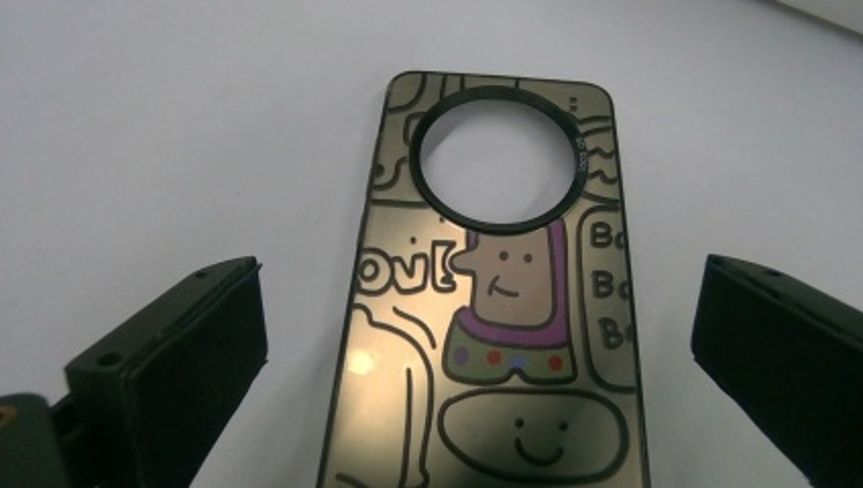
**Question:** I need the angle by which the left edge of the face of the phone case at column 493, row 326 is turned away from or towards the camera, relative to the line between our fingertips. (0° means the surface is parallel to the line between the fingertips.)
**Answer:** 0°

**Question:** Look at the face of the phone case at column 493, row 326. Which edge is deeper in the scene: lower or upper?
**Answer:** upper

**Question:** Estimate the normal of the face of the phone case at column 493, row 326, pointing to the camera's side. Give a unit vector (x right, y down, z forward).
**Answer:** (0.00, -0.41, -0.91)

